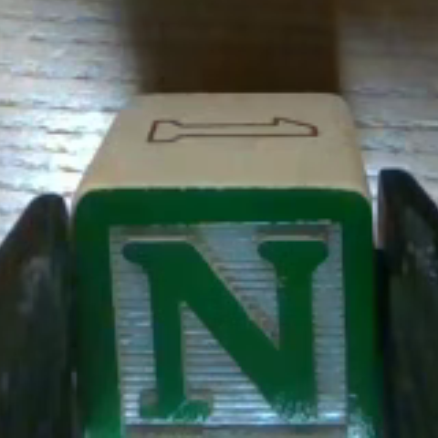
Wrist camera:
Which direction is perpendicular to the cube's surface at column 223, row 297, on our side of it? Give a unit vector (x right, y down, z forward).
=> [-0.04, 0.26, -0.96]
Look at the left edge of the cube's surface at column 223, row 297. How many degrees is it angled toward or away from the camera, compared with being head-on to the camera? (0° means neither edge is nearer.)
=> Away by 2 degrees
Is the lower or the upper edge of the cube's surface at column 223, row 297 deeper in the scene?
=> Lower
